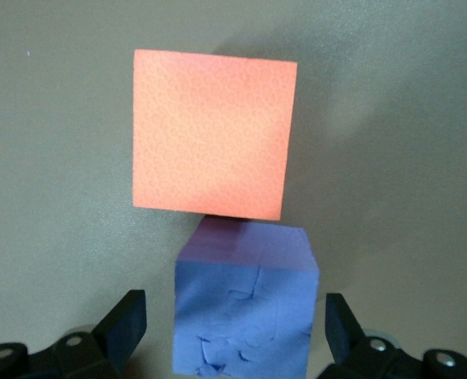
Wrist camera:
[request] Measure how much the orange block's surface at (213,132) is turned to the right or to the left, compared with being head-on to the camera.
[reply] Left by 9°
